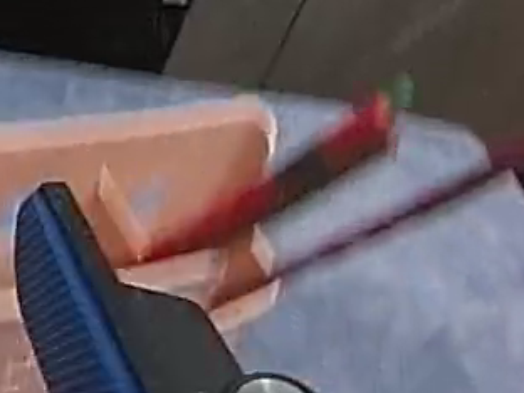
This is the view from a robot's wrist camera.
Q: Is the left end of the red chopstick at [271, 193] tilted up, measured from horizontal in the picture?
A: no
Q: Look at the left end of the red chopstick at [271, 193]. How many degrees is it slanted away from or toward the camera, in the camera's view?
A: away by 25°
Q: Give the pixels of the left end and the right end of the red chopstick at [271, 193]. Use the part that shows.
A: [139, 264] and [399, 118]
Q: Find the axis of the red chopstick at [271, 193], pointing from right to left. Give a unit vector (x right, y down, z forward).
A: (-0.80, 0.42, 0.43)
